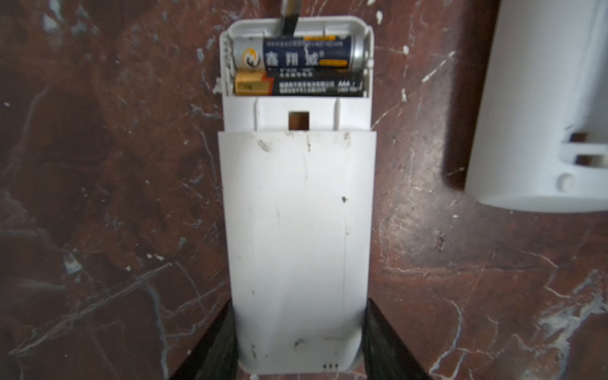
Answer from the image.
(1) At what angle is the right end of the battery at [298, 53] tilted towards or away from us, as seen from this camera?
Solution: 2 degrees towards us
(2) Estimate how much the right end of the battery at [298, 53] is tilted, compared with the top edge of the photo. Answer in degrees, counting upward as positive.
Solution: 1
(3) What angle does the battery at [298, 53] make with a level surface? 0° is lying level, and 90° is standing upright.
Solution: 4 degrees
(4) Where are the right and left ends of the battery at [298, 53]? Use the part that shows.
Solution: [364, 51] and [233, 54]
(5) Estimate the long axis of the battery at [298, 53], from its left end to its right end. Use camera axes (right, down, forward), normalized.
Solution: [1.00, 0.00, -0.02]
